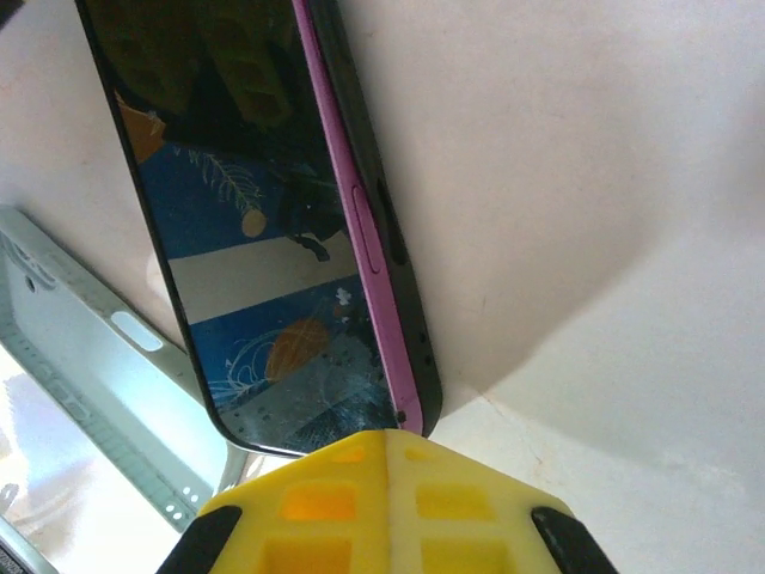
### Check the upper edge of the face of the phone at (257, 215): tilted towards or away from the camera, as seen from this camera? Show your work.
Normal (right, down, forward): [-0.46, 0.27, -0.84]
Result: towards

